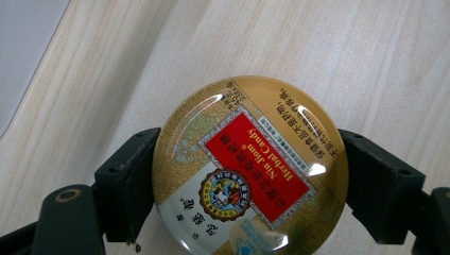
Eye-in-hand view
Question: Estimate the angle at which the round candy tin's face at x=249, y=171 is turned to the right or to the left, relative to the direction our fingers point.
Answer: 0°.

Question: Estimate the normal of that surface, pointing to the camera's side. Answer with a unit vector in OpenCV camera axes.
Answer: x=0.00, y=-0.08, z=-1.00

